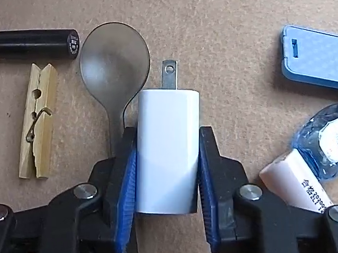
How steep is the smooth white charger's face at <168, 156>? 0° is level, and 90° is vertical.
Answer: 6°
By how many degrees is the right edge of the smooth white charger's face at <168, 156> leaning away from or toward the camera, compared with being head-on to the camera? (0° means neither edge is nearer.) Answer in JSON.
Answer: {"direction": "toward", "degrees": 1}
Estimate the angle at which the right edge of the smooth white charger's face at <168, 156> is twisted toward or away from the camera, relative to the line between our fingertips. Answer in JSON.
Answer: {"direction": "toward", "degrees": 2}
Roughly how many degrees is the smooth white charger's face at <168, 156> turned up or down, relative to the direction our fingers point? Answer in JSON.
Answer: {"direction": "up", "degrees": 33}
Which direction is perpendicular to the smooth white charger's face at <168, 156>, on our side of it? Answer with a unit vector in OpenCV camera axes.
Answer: x=-0.02, y=-0.10, z=-0.99
